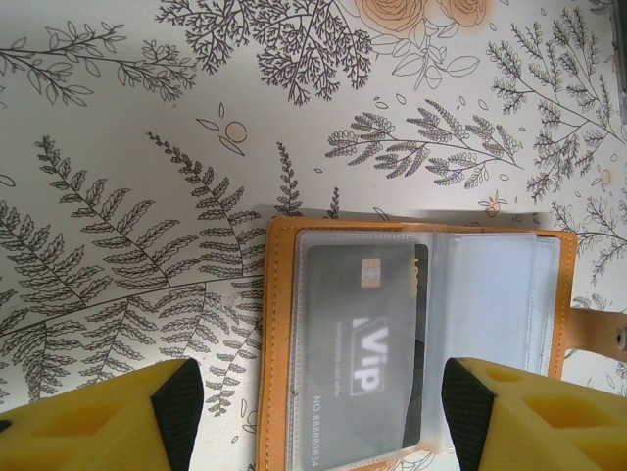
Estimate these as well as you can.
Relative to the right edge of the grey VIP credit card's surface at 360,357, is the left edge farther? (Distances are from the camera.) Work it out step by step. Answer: Normal (right, down, forward): [0.36, 0.06, -0.93]
Result: no
